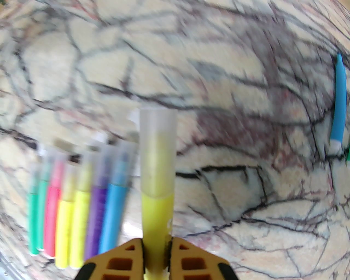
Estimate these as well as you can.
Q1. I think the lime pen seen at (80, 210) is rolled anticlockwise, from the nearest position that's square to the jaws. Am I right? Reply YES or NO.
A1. NO

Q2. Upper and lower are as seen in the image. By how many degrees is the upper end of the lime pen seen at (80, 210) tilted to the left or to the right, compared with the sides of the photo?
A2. 6 deg to the right

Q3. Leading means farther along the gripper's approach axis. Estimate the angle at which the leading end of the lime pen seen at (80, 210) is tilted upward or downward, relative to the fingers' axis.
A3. 60 deg upward

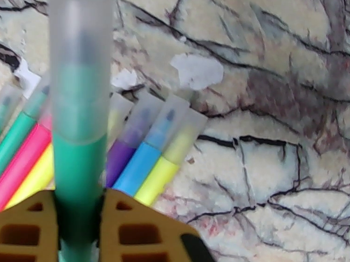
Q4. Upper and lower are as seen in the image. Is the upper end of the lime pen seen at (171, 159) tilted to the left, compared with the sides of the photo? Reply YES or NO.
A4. NO

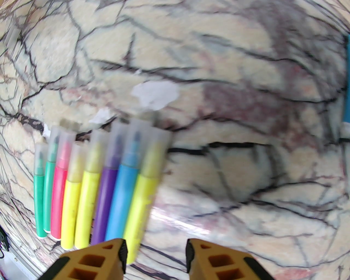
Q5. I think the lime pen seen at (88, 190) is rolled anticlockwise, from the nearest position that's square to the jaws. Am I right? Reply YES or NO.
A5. NO

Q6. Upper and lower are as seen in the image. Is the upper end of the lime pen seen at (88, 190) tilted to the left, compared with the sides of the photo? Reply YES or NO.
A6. NO

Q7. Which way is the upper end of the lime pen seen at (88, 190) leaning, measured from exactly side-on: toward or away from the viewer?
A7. Toward the viewer

